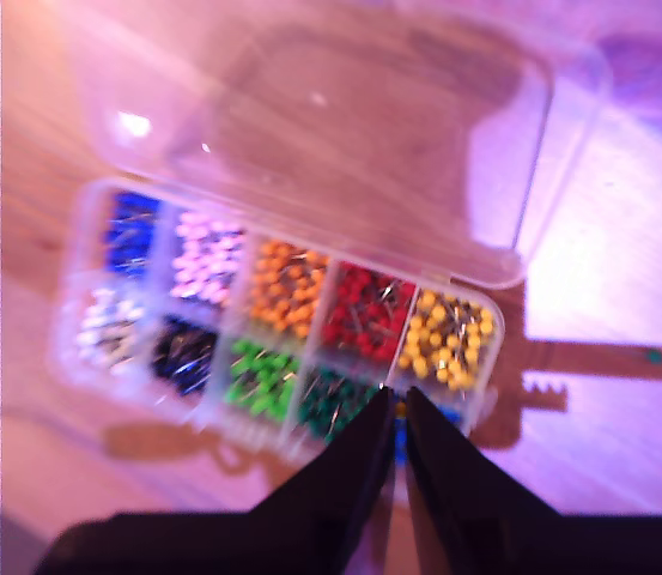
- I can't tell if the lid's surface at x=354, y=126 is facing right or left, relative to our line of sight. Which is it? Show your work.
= Normal (right, down, forward): (-0.26, 0.15, -0.96)
Result: left
